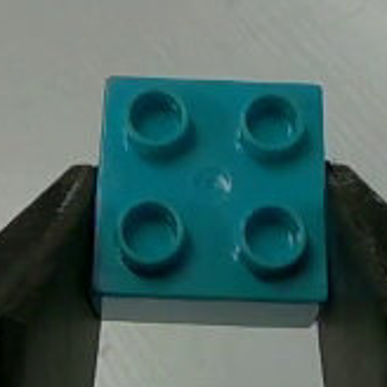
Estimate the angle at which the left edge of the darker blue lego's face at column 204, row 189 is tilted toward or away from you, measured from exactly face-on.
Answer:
3 degrees toward me.
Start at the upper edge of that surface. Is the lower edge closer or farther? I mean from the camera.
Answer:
Closer.
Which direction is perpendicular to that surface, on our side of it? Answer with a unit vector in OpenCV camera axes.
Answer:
(0.03, -0.32, -0.95)
